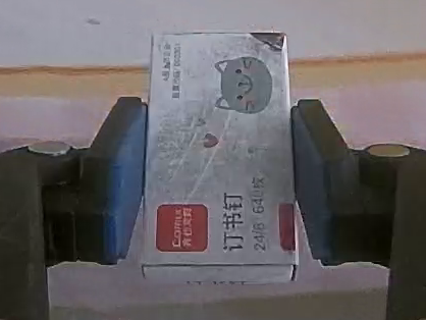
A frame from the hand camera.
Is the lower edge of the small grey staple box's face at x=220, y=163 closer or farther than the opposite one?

Closer.

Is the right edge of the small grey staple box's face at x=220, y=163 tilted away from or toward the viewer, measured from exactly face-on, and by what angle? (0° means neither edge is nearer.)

2 degrees away.

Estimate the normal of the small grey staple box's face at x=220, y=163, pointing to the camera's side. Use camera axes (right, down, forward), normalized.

x=0.03, y=-0.41, z=-0.91

